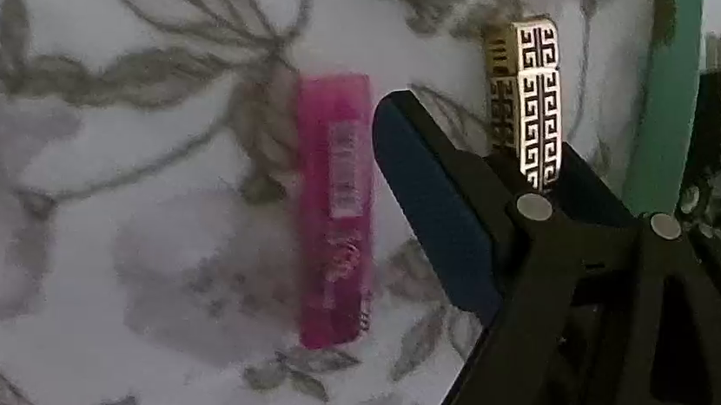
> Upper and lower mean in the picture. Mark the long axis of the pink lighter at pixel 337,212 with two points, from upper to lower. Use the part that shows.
332,75 and 333,347
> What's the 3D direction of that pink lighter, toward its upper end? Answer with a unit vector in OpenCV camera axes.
[-0.04, -0.96, -0.27]
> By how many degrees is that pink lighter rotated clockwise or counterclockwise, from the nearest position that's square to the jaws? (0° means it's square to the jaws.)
3 deg counterclockwise
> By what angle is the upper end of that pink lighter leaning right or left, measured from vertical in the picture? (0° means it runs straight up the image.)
0 deg
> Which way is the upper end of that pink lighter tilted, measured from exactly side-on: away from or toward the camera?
toward
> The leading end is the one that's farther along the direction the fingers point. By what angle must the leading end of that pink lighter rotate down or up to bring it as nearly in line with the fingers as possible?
turn it 62 deg down
